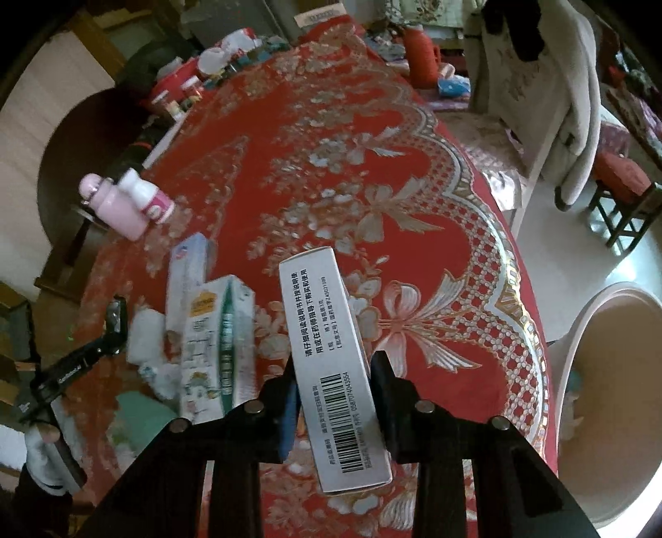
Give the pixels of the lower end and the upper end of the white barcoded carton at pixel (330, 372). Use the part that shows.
(355, 491) and (308, 250)
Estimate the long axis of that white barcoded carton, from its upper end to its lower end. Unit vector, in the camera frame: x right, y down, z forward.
(0.18, 0.83, -0.53)
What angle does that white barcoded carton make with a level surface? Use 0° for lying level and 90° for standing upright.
2°
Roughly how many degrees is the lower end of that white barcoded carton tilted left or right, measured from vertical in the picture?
11° right
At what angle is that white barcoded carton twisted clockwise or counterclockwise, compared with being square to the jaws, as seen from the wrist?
14° counterclockwise
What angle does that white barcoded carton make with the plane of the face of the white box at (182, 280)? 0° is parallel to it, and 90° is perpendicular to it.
2°
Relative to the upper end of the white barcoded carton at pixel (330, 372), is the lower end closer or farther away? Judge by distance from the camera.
closer
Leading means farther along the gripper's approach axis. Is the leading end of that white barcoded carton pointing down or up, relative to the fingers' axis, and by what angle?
49° up
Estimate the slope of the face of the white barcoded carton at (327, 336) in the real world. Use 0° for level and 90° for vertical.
8°
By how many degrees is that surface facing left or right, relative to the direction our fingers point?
14° left
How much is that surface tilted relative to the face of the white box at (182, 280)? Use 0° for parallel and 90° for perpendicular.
8°
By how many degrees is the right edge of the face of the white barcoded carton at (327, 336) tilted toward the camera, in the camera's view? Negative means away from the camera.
12
